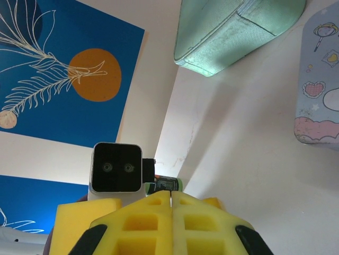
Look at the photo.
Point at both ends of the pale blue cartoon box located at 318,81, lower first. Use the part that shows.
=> 319,147 and 318,7
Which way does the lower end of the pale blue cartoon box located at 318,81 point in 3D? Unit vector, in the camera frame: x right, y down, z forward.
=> [-0.14, 0.97, -0.21]
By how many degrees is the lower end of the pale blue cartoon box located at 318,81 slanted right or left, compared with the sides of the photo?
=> 0°
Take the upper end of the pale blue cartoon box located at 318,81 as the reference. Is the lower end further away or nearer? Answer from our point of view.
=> nearer
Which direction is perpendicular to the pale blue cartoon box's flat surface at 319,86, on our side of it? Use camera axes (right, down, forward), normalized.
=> [-0.89, -0.22, -0.40]
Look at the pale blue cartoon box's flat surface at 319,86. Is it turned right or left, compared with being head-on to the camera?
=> left
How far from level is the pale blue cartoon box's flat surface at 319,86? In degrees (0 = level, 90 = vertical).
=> 0°
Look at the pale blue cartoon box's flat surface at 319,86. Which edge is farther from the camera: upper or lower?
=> upper
